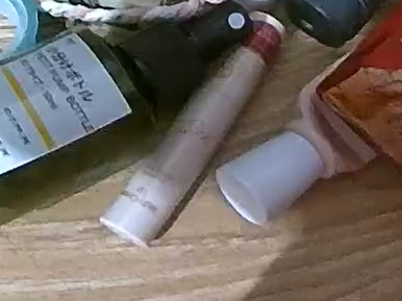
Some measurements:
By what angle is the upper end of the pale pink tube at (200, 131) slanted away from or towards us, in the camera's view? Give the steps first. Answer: Ends: upper (274, 19); lower (119, 236)
Axis, lower to upper (right, down, forward): [0.52, -0.82, 0.25]
Result: 17 degrees away from us.
